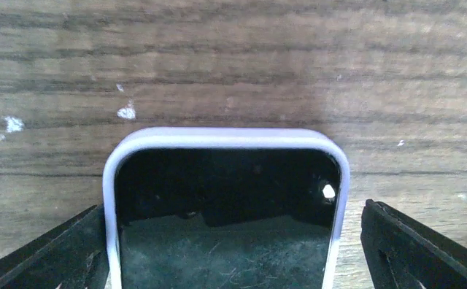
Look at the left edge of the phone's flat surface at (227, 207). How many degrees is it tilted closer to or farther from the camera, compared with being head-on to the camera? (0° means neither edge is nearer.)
6° closer
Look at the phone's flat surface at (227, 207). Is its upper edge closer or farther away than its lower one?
closer
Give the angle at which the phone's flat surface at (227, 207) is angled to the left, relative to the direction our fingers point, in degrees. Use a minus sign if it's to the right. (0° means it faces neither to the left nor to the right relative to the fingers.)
-7
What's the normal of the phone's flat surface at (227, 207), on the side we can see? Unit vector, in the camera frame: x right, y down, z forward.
[0.11, 0.31, -0.95]
